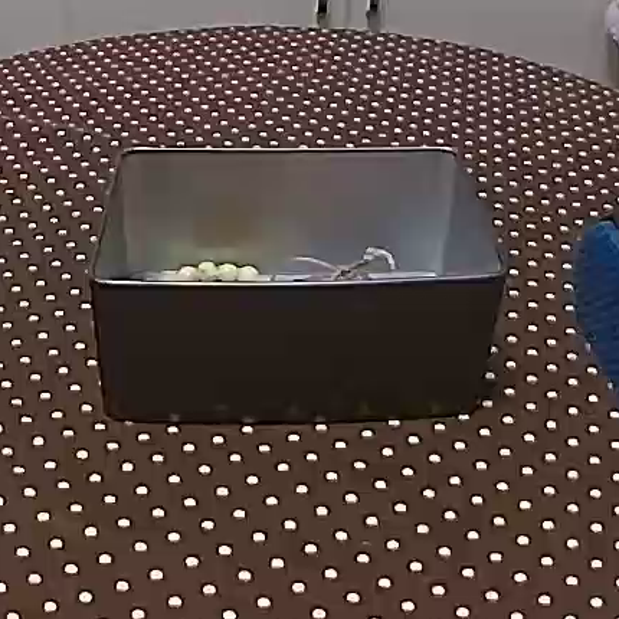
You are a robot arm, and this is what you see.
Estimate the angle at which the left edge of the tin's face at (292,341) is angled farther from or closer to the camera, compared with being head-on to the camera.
closer by 4 degrees
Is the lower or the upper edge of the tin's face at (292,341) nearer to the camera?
upper
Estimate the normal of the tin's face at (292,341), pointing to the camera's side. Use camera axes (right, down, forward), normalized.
x=0.07, y=0.64, z=-0.77
